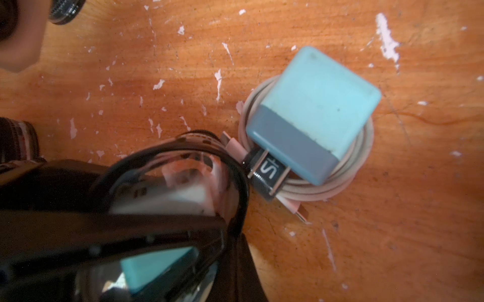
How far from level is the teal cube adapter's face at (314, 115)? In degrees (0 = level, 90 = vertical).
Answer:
7 degrees.
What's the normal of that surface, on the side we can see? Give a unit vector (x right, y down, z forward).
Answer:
[-0.14, -0.02, -0.99]
